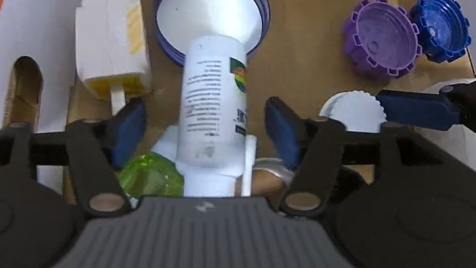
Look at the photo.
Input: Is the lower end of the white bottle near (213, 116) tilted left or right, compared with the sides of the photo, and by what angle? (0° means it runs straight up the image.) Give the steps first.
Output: Ends: lower (213, 197); upper (213, 34)
Result: 0°.
